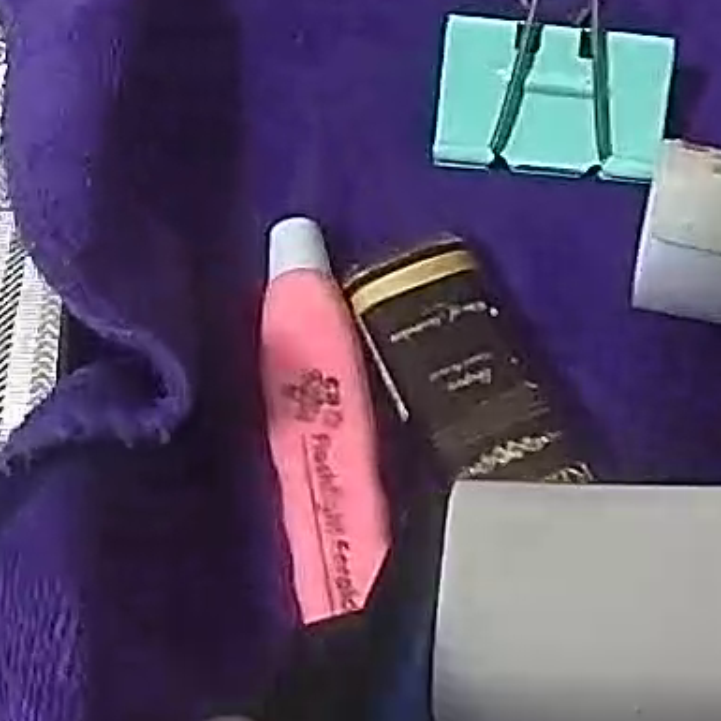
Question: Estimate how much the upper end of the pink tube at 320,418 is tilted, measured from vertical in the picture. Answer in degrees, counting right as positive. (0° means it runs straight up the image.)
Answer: -8

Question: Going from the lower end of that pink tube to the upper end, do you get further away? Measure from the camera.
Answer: yes

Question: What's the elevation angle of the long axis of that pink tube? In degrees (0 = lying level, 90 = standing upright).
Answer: 1 degree

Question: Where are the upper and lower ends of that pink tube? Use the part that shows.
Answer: 296,218 and 351,618

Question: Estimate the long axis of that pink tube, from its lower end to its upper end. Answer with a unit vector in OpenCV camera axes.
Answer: x=-0.13, y=-0.87, z=0.47

